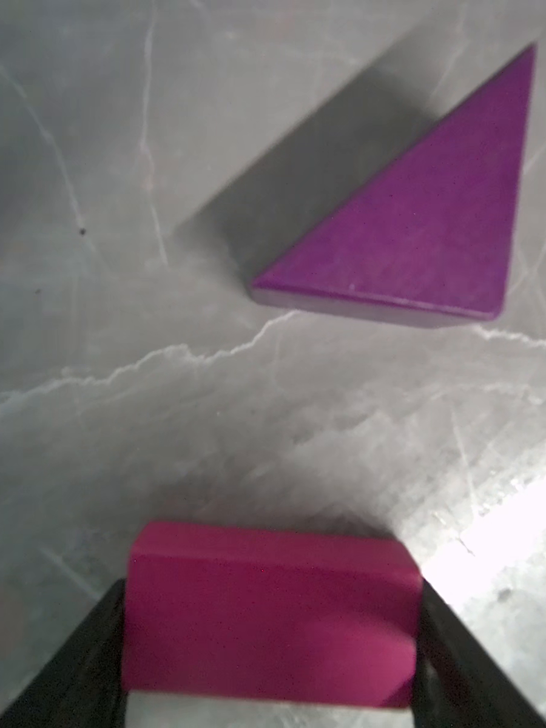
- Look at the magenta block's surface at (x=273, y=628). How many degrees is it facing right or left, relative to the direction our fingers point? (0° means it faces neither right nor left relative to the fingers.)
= 0°
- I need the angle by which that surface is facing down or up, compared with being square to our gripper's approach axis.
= 29° up
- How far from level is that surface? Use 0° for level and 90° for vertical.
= 5°
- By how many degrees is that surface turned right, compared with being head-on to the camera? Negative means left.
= -1
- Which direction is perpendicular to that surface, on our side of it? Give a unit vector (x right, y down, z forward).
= (-0.02, -0.04, -1.00)
